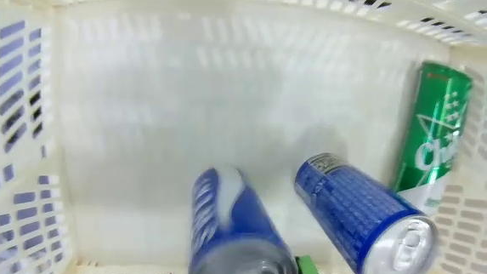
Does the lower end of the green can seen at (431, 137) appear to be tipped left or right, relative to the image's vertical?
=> left
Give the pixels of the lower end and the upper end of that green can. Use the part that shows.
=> (411, 208) and (445, 65)
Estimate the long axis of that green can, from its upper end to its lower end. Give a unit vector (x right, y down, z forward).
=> [-0.18, 0.97, 0.16]
